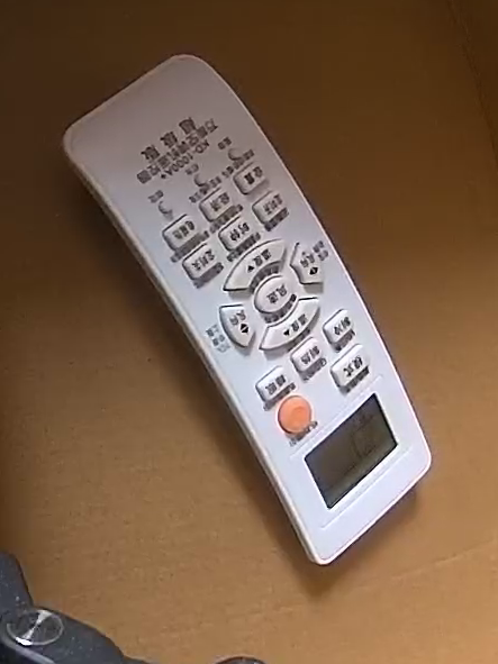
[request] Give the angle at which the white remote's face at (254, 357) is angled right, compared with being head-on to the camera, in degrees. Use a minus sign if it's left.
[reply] 28
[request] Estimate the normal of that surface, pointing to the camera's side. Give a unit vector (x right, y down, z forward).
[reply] (0.46, 0.03, -0.89)
